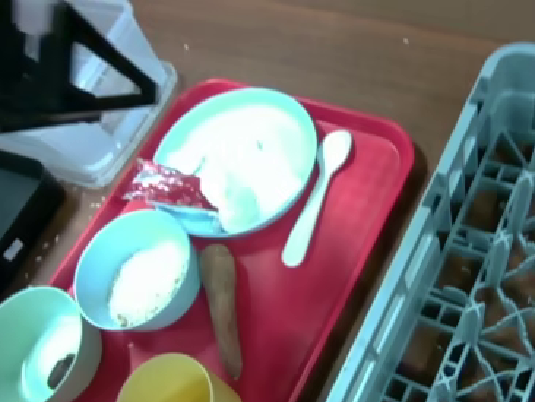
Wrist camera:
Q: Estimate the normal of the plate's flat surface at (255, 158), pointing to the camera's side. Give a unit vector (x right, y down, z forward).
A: x=-0.35, y=-0.50, z=-0.80
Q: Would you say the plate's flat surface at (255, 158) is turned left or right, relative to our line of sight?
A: left
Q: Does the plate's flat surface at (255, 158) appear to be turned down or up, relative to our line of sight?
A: up
